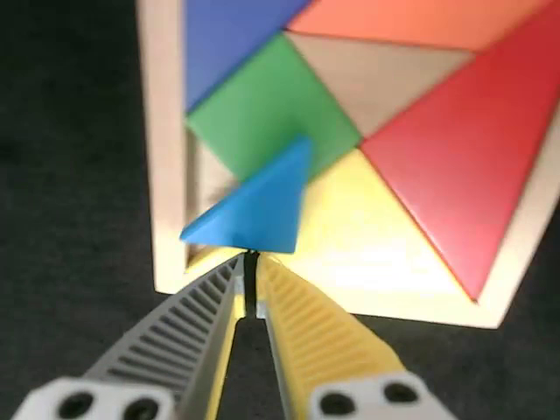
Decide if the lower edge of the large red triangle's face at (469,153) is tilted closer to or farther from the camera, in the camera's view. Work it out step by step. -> Normal (right, down, forward): x=-0.02, y=0.46, z=-0.89
Result: Farther from the camera
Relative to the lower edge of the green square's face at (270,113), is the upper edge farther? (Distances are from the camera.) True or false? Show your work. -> Normal (right, down, forward): x=-0.03, y=0.44, z=-0.90
Result: False
